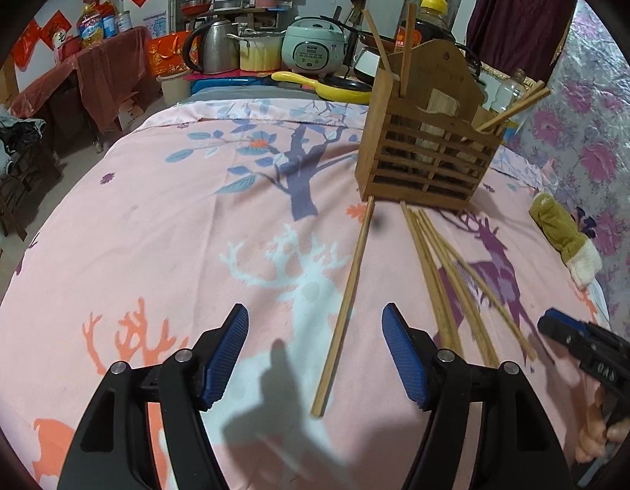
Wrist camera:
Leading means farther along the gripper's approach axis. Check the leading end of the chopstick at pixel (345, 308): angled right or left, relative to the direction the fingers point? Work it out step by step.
Ends: upper (370, 195); lower (314, 417)
Axis, lower to upper (right, down, forward): [0.28, -0.71, 0.64]
Fingers: [-0.01, -0.26, 0.97]
Result: right
